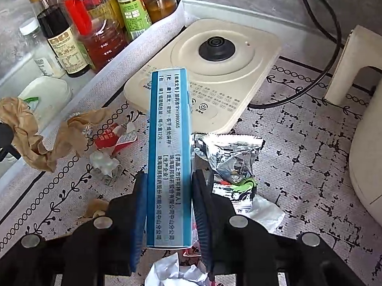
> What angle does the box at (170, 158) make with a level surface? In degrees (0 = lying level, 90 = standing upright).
8°
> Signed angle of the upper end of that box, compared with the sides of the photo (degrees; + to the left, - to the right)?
-2
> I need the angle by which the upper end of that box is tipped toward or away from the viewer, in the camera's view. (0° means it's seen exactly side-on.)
away from the viewer by 24°
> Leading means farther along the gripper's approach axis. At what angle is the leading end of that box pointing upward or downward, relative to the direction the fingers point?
upward by 44°
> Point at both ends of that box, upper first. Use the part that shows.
(172, 68) and (167, 248)
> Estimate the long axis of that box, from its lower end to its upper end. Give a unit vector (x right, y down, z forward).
x=-0.01, y=-0.91, z=0.41
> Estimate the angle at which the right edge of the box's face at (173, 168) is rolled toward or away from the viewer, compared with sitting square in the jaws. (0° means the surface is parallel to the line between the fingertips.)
toward the viewer by 8°
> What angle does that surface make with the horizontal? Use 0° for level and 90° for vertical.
9°
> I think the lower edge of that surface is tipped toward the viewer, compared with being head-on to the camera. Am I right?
yes
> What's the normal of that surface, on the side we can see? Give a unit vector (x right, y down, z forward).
x=-0.05, y=-0.41, z=-0.91
